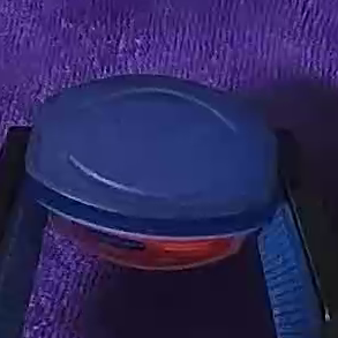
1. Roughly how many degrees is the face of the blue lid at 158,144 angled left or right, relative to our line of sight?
1 degree right
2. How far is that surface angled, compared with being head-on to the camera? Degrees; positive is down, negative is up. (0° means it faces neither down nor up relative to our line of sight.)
-36
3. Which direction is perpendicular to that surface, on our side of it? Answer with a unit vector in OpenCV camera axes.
[0.03, -0.55, -0.83]
